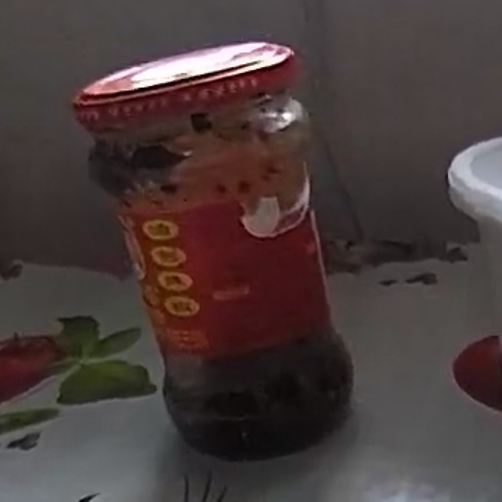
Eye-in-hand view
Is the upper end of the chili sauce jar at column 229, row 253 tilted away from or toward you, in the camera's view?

toward me

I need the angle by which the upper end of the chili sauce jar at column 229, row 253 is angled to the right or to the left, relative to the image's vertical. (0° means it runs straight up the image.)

to the left by 13 deg

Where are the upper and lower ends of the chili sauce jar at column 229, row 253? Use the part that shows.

column 183, row 53 and column 273, row 456

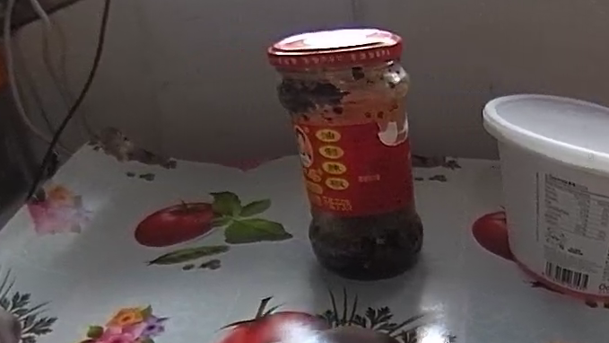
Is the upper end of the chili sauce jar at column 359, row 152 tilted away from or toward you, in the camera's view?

toward me

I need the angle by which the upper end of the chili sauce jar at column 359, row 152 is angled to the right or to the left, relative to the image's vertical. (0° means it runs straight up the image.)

to the left by 9 deg

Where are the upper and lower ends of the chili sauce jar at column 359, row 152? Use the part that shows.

column 334, row 29 and column 375, row 279

